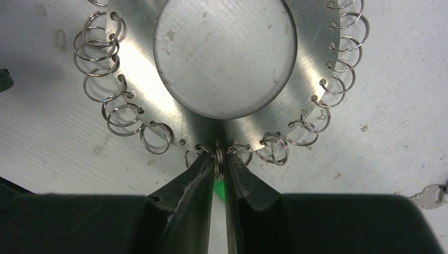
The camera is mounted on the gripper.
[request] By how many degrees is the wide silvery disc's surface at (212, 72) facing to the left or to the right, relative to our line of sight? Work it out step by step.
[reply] Normal (right, down, forward): [0.11, 0.35, -0.93]
Result: right by 4°
